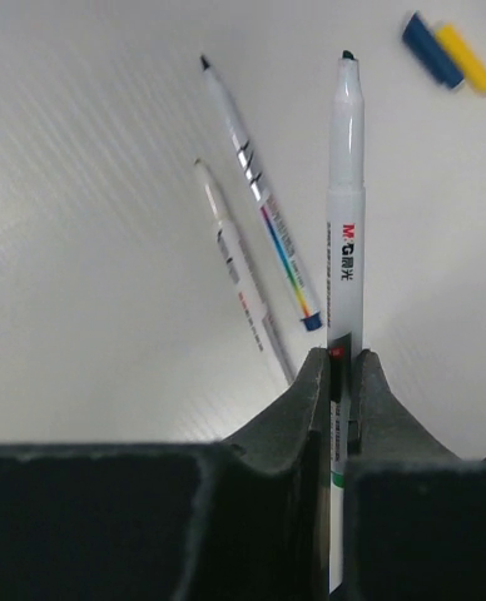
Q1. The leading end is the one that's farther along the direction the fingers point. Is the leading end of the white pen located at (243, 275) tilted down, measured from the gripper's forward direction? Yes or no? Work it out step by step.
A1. Ends: upper (199, 159); lower (285, 385)
Axis, lower to upper (right, down, forward): (-0.35, -0.94, -0.06)
Fingers: (0.17, -0.76, 0.63)
Result: No.

